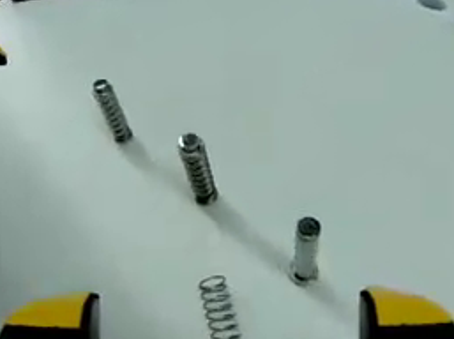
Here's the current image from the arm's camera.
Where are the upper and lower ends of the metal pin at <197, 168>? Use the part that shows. <186, 133> and <209, 203>
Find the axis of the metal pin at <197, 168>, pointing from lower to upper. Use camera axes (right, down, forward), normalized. (-0.14, -0.60, -0.78)
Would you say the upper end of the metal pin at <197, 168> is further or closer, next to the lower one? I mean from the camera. Closer.
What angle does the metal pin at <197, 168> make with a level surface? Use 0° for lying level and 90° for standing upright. 89°.
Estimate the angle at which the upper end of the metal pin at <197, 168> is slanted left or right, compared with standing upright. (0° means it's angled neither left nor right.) Left by 1°.
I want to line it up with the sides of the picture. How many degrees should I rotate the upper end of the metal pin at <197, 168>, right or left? Turn it right by 18°.
